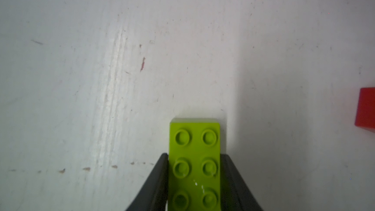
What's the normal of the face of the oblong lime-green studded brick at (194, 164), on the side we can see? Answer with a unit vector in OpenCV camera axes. [-0.01, -0.03, -1.00]
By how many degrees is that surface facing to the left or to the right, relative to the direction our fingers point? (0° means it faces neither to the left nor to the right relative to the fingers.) 2 degrees right
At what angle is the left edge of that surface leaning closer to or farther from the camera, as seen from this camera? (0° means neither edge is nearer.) 2 degrees closer
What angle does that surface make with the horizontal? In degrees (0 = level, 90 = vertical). 6 degrees
